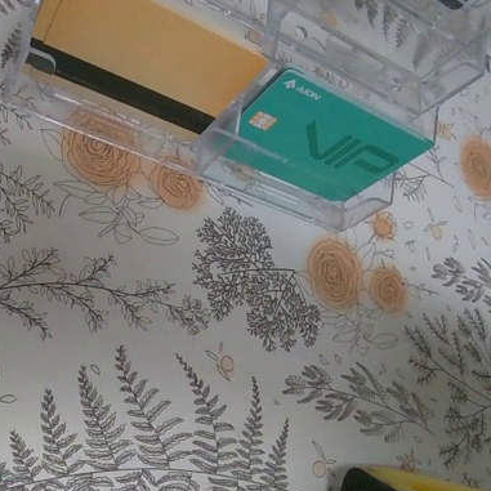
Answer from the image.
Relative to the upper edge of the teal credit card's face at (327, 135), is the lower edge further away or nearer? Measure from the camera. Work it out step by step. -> Normal (right, down, forward): (0.05, 0.85, -0.53)
Result: Further away.
